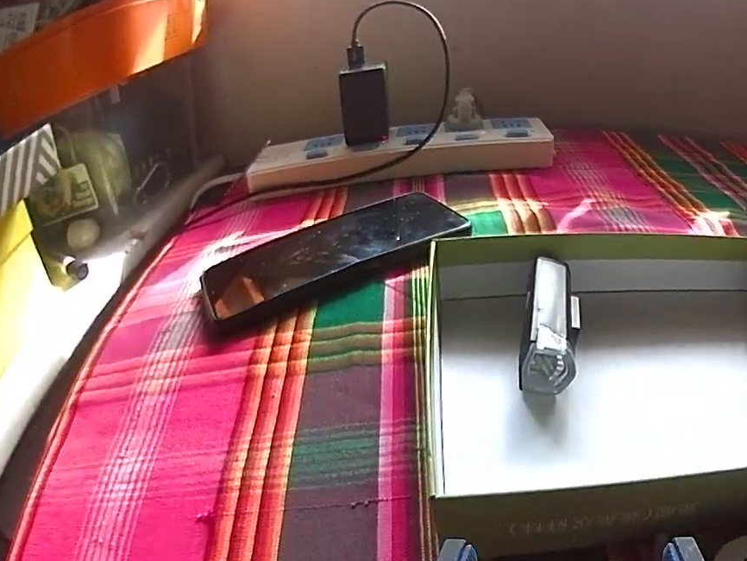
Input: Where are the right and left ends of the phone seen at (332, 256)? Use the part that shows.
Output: (464, 206) and (204, 316)
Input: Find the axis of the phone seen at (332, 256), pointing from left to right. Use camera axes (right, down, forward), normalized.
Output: (0.87, -0.36, 0.33)
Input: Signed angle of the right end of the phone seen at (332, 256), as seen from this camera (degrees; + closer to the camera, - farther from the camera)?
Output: -17
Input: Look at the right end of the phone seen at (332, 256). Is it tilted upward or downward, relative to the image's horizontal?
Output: Up
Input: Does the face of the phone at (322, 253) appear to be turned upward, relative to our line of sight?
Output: Yes
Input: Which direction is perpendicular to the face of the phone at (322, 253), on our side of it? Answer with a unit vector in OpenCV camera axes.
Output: (-0.16, -0.85, -0.51)
